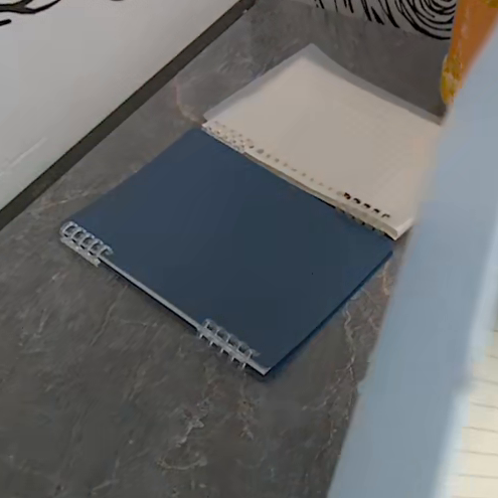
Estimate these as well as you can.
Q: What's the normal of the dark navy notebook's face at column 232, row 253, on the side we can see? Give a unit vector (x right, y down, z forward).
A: (-0.04, -0.71, -0.70)
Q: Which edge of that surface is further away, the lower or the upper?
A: The upper edge
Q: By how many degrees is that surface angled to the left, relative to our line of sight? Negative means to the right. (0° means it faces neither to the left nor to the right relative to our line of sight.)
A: 5
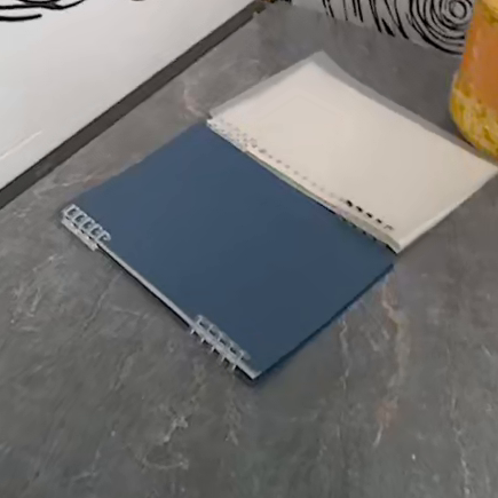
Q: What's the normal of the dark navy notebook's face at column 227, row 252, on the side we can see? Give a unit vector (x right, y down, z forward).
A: (0.05, -0.72, -0.70)
